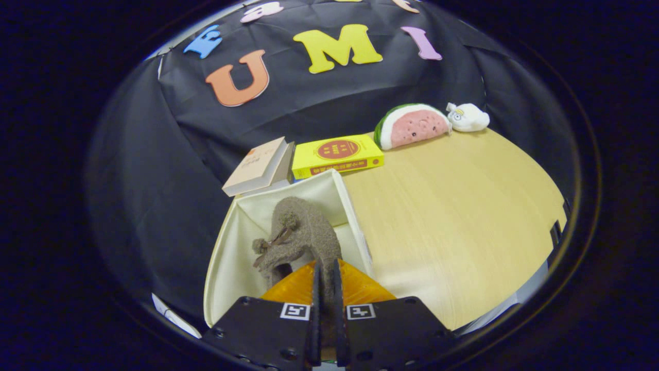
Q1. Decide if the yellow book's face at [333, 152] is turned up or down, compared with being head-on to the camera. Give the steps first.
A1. Normal (right, down, forward): [-0.14, -0.72, -0.68]
Result: up

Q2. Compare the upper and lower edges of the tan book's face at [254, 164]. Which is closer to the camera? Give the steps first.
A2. Normal (right, down, forward): [-0.27, -0.71, -0.65]
Result: lower

